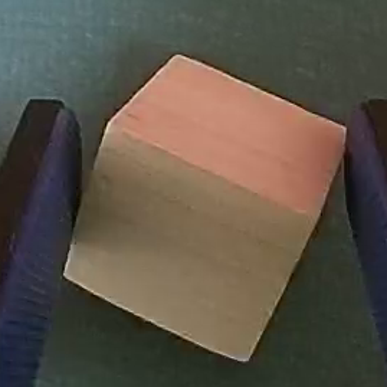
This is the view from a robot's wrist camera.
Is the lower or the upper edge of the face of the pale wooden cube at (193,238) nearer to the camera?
upper
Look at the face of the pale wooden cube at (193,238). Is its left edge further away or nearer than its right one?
further away
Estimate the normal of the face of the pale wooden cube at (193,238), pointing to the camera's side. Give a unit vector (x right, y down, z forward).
[-0.36, 0.55, -0.76]
